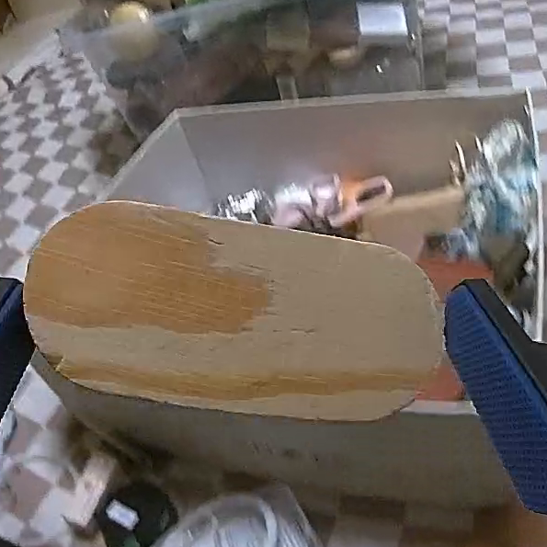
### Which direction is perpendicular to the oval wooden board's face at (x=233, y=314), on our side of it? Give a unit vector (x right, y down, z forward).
(0.20, 0.01, -0.98)

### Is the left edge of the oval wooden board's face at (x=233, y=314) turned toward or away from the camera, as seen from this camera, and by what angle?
7° toward the camera

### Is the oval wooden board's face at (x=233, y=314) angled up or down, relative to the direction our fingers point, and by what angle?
28° up

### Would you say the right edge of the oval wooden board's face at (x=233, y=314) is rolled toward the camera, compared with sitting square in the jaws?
no

